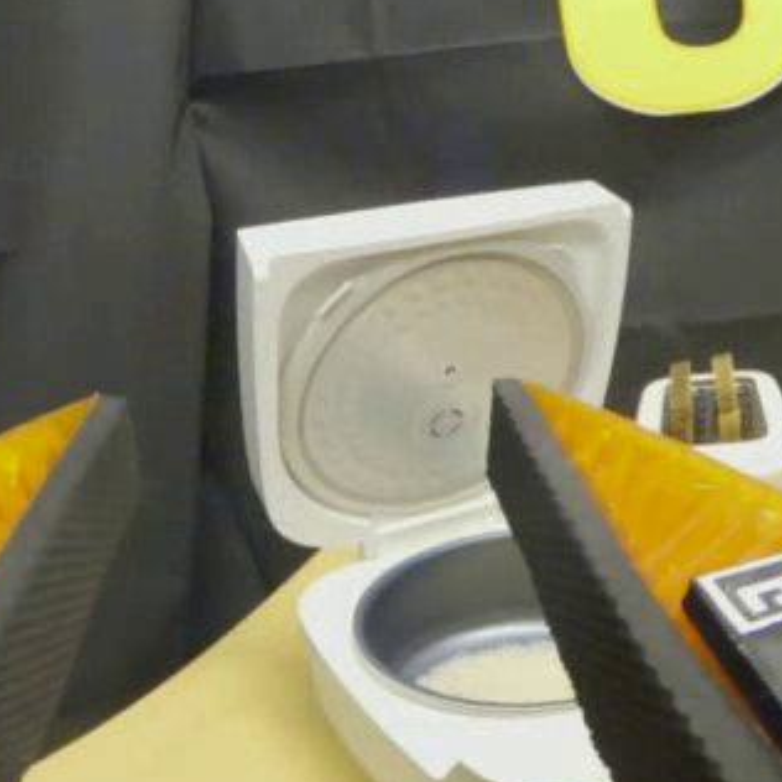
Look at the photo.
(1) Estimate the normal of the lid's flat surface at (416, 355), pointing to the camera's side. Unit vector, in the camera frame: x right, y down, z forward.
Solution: [0.40, 0.53, -0.75]
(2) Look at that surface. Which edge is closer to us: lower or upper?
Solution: Upper.
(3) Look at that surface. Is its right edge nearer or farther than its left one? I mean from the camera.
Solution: Farther.
